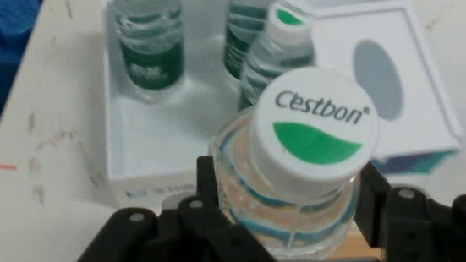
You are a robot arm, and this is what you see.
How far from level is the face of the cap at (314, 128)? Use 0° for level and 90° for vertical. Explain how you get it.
Normal (right, down, forward): (0.01, -0.46, -0.89)
Up: (0.05, -0.48, -0.88)
Result: 3°.
